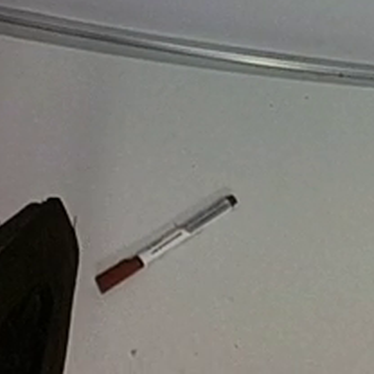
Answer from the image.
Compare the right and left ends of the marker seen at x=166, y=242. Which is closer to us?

Left.

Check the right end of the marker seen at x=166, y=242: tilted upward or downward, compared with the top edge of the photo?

Up.

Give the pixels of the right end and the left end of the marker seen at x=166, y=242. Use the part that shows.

x=234, y=197 and x=97, y=286

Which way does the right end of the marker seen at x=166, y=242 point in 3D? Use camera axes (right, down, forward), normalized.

[0.76, -0.49, 0.42]

